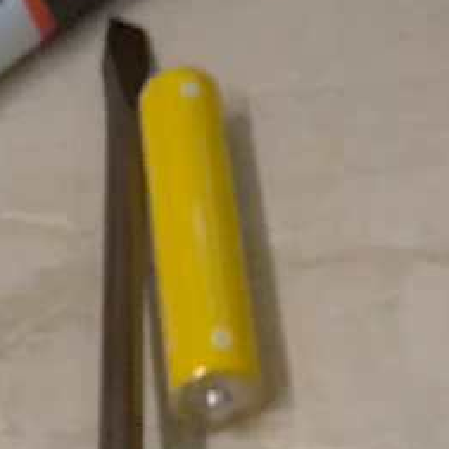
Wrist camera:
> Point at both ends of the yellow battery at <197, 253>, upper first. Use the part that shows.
<177, 66> and <216, 426>
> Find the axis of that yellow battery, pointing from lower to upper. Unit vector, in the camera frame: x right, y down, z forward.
(-0.11, -0.74, 0.66)
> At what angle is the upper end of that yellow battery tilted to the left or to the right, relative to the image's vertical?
Left by 6 deg.
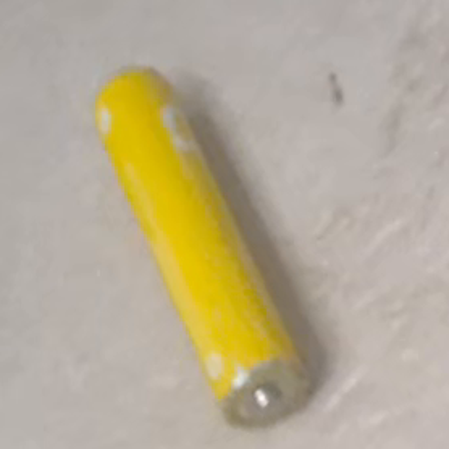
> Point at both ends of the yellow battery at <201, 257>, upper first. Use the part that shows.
<118, 74> and <275, 420>
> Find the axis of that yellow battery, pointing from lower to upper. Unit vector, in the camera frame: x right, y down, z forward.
(-0.34, -0.68, 0.65)
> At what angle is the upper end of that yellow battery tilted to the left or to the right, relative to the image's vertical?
Left by 24 deg.
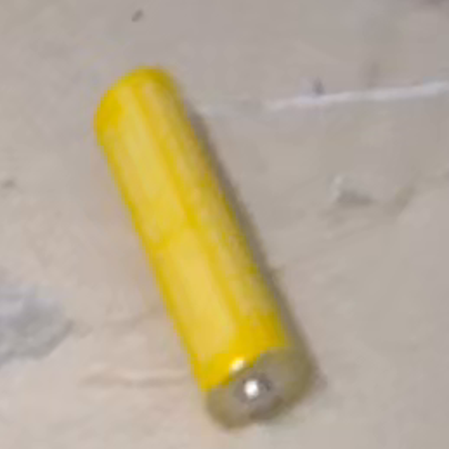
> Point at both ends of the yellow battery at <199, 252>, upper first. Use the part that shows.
<126, 76> and <267, 417>
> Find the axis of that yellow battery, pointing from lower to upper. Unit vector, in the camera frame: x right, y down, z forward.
(-0.35, -0.66, 0.67)
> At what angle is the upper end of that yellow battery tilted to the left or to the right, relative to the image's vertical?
Left by 22 deg.
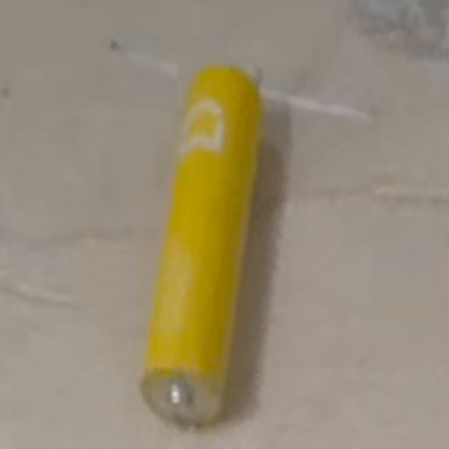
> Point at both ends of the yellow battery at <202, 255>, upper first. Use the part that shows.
<229, 67> and <178, 424>
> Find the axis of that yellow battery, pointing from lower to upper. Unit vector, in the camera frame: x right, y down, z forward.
(0.14, -0.75, 0.65)
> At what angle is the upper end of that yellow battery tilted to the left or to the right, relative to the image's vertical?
Right by 8 deg.
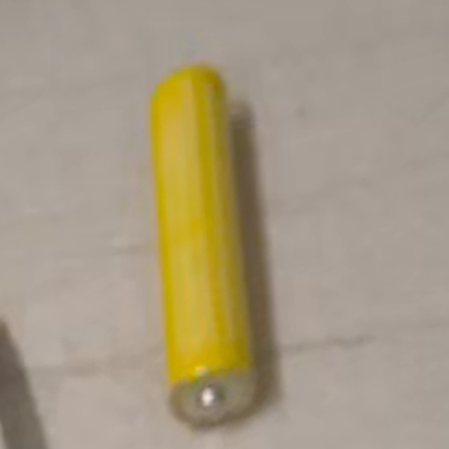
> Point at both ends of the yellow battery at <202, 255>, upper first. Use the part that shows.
<186, 68> and <216, 424>
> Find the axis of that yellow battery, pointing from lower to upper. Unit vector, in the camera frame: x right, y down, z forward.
(-0.11, -0.75, 0.66)
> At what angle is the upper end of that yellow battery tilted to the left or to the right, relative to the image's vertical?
Left by 5 deg.
